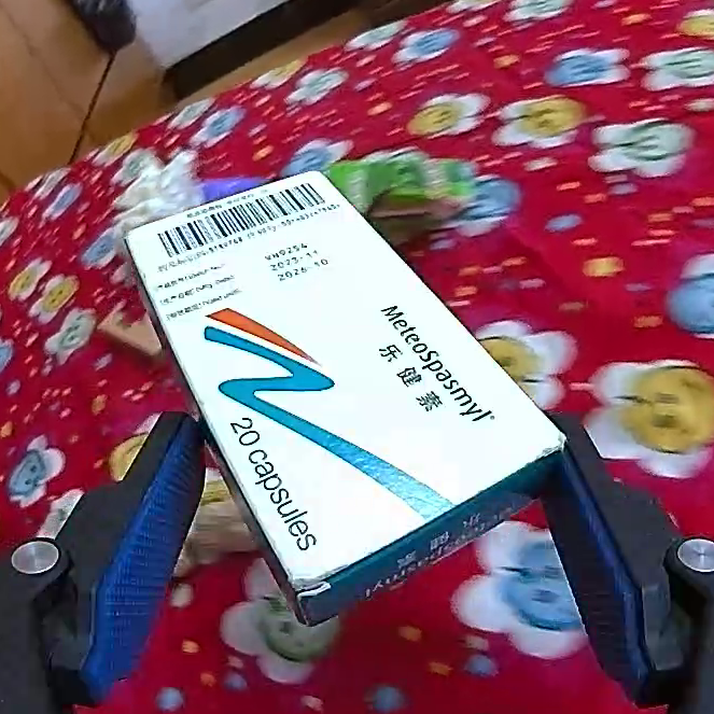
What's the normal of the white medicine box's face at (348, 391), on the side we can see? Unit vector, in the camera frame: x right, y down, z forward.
(-0.02, -0.61, -0.79)
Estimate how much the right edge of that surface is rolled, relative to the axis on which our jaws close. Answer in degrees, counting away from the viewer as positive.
0
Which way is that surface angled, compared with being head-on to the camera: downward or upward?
upward
